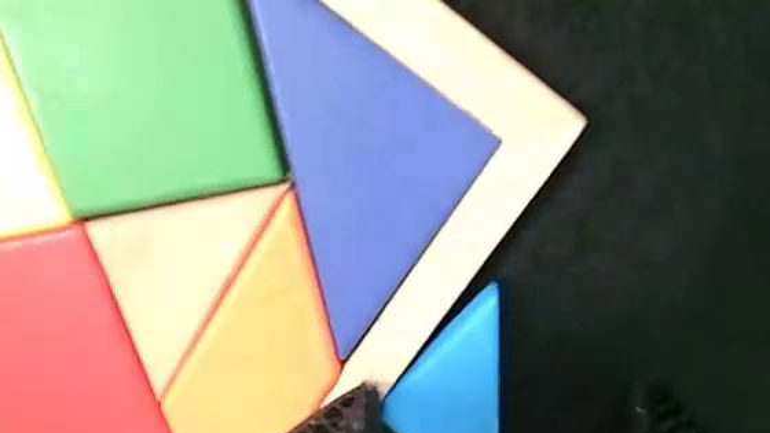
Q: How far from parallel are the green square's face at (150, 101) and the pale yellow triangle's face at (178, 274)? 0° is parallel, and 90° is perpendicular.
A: 1 degree
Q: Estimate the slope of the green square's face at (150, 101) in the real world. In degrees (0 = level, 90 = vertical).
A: 0 degrees
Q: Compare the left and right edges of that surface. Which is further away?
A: left
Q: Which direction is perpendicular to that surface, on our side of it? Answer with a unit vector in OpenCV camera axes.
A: x=-0.07, y=0.20, z=-0.98
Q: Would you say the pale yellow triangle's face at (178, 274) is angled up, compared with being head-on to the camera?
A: no
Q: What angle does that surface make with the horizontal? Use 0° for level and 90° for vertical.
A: 1 degree
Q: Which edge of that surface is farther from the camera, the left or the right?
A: left
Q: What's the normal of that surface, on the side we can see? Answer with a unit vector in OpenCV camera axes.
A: x=-0.07, y=0.18, z=-0.98
